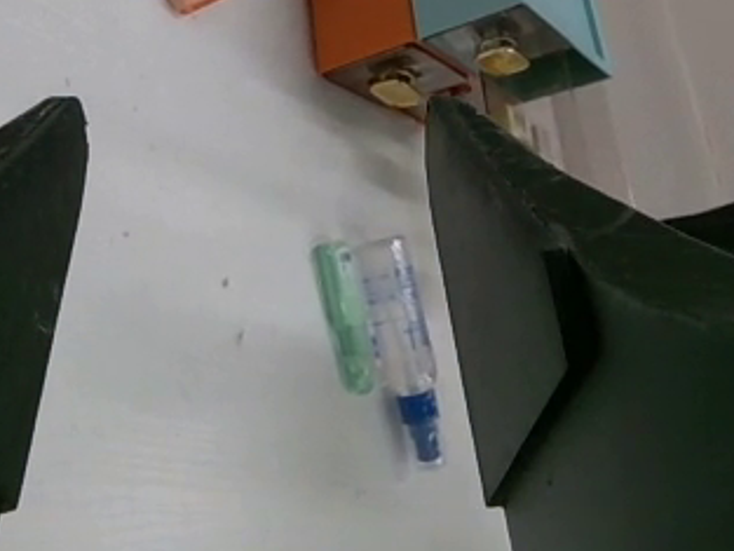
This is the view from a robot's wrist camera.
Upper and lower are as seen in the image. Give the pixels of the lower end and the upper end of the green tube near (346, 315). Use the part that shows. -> (363, 394) and (330, 241)
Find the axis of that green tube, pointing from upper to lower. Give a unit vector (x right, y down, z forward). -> (0.21, 0.97, 0.08)
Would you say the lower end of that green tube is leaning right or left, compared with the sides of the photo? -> right
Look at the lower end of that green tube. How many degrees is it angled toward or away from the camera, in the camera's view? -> 6 deg away from the camera
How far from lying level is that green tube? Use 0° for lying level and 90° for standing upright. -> 2 deg
